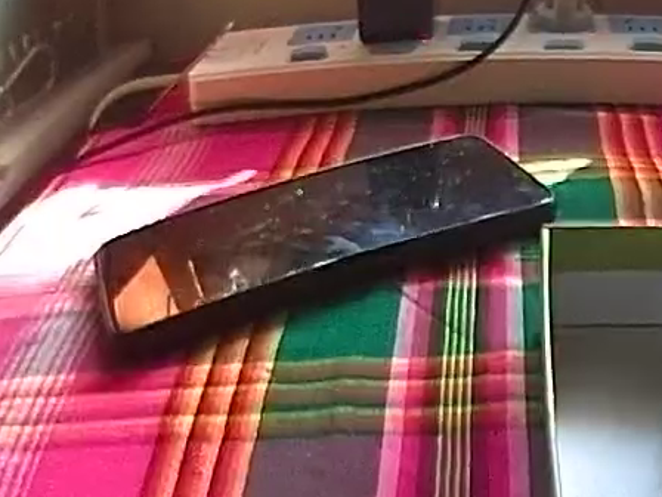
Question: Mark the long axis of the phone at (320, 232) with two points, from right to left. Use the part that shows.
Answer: (547, 170) and (100, 312)

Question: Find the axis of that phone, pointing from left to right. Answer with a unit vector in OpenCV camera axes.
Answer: (0.93, -0.27, 0.24)

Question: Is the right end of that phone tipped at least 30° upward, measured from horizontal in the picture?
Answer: No

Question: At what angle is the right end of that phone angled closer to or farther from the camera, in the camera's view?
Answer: Farther from the camera by 14°

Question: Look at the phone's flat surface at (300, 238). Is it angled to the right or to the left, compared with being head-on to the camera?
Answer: To the left

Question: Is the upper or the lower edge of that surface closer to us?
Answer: The lower edge

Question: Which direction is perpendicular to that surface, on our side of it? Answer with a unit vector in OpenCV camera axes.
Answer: (-0.13, -0.86, -0.49)

